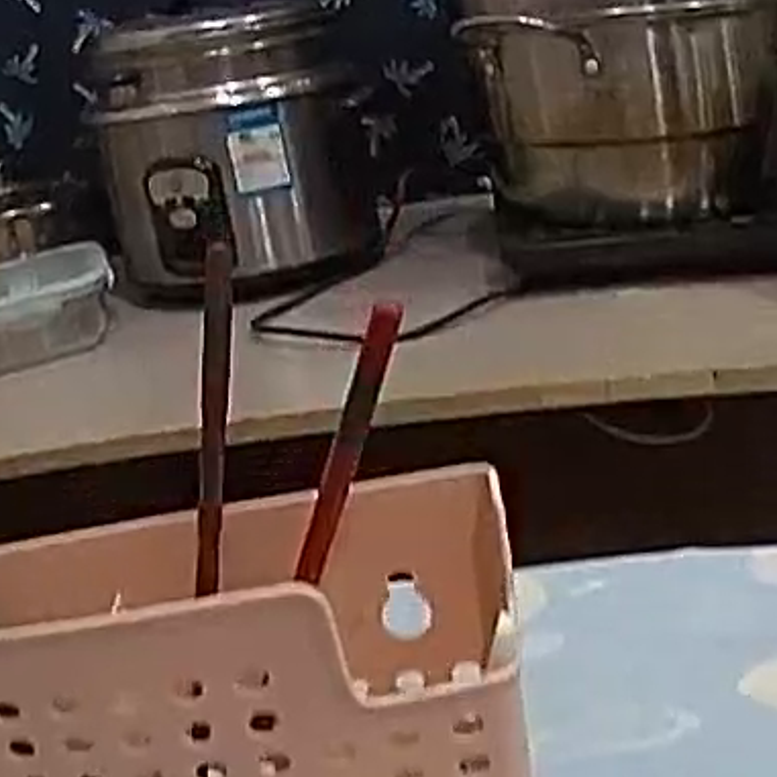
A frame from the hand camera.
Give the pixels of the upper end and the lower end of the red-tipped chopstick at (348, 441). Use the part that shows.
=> (390, 298) and (305, 584)
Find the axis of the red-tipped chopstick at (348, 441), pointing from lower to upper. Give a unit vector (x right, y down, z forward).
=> x=0.28, y=-0.92, z=-0.28
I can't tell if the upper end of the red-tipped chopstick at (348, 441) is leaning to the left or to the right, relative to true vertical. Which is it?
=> Right.
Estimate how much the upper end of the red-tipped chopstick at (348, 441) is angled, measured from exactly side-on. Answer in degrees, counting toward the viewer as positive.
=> 19
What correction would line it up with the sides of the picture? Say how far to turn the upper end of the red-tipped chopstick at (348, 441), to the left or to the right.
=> Turn it left by 17°.
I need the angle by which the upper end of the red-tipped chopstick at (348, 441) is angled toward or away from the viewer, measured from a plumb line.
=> Toward by 2°.
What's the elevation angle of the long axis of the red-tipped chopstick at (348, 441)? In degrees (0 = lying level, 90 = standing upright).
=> 63°.
